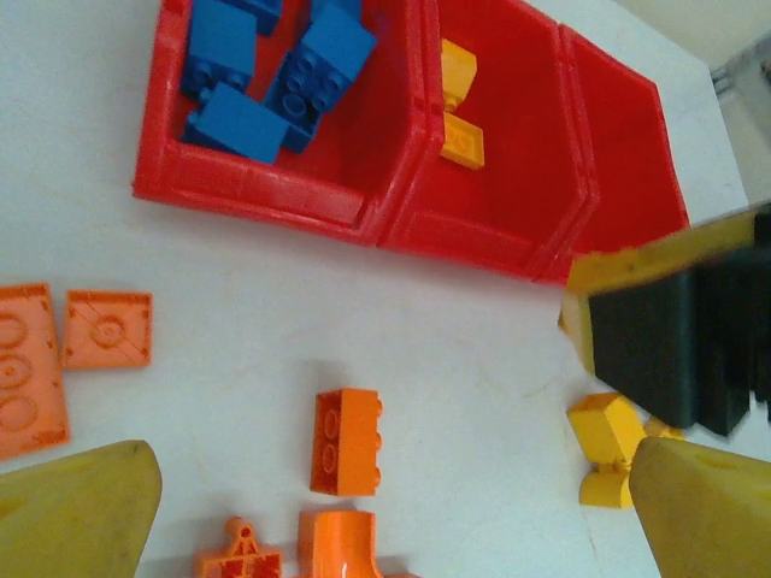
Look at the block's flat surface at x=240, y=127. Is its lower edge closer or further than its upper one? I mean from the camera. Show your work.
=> Normal (right, down, forward): [0.51, -0.25, -0.83]
Result: closer
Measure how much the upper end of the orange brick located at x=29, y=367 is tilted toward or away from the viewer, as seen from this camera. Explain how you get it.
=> Ends: upper x=26, y=284; lower x=32, y=452
Axis, lower to upper (right, down, forward): [-0.18, -0.97, 0.19]
Result: away by 8°
